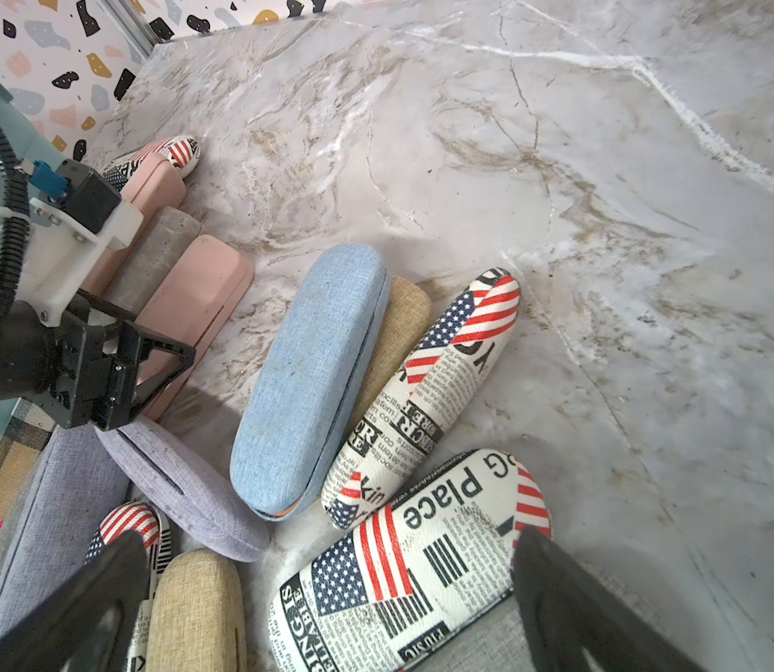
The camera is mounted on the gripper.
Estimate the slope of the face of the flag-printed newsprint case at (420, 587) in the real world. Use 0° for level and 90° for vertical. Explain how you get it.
Normal (right, down, forward): [-0.14, -0.18, -0.97]
Up: [-0.25, -0.39, -0.89]
Result: 15 deg.
